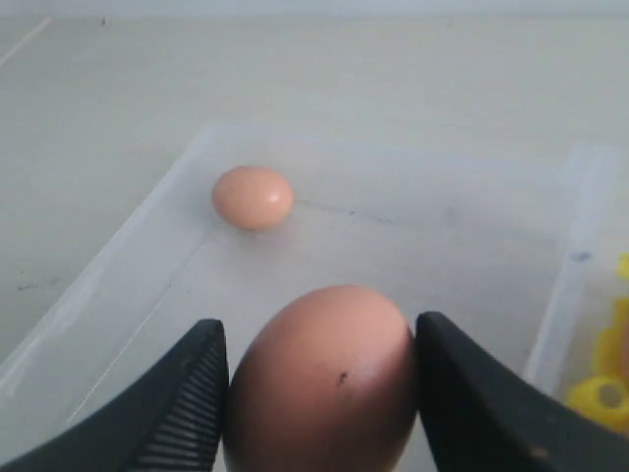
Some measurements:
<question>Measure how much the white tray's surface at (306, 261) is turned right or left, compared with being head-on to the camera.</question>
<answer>left by 18 deg</answer>
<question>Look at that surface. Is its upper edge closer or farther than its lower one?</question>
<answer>farther</answer>
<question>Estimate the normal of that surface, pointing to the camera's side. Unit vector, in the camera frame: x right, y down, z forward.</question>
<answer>(-0.24, -0.59, -0.77)</answer>
